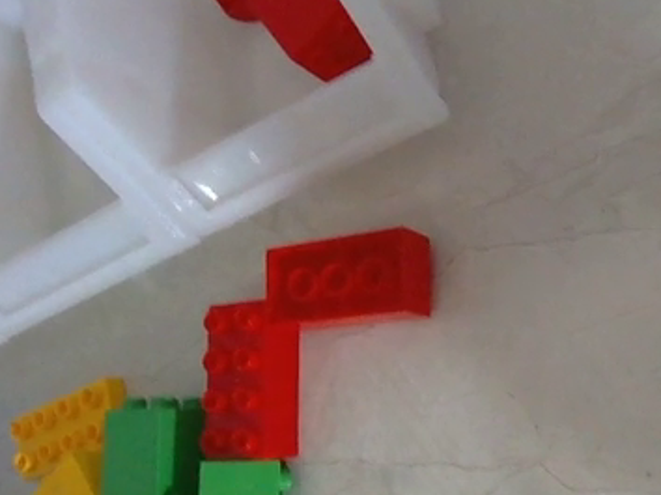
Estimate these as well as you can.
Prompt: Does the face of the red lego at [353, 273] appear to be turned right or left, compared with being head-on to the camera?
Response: left

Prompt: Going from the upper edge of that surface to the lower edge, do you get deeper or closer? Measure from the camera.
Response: closer

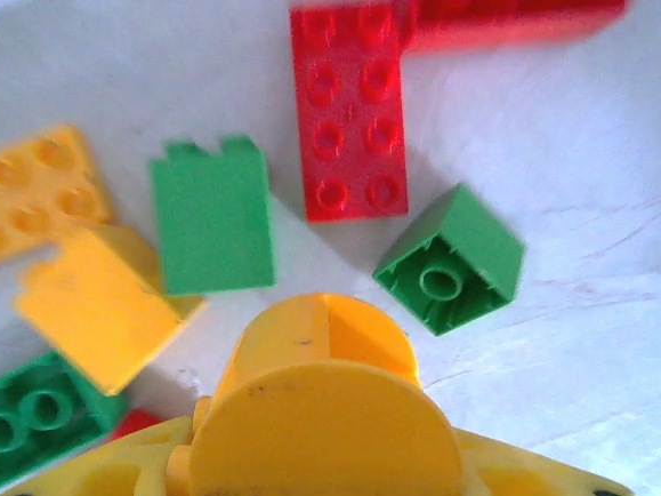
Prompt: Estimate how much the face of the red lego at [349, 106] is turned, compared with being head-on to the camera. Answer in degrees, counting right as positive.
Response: 7

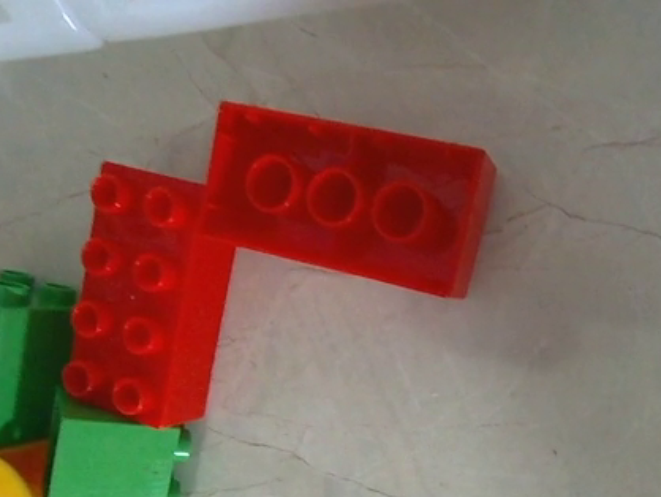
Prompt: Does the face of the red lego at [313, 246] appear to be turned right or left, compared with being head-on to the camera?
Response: left

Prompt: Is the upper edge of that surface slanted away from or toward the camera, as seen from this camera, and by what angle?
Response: 7 degrees away from the camera

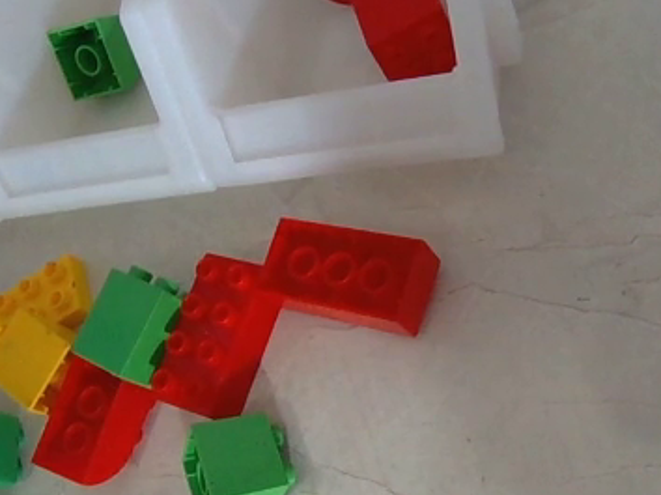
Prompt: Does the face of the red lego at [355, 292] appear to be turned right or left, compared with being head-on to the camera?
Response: left

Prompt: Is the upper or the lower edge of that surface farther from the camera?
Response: the upper edge

